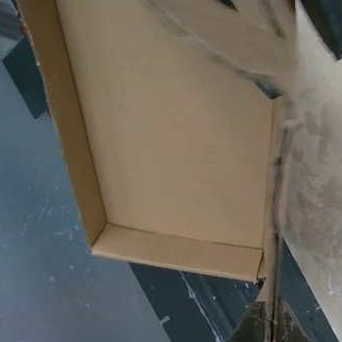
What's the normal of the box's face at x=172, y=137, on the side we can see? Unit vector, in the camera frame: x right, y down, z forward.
(-0.36, 0.51, -0.78)
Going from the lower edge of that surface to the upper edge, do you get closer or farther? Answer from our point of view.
Closer
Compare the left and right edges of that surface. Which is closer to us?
Right
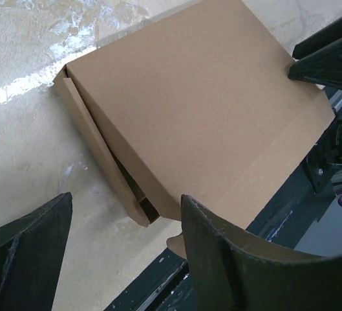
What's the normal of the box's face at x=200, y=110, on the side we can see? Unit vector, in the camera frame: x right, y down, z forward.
(0.40, -0.28, -0.87)
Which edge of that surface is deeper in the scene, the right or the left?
Right
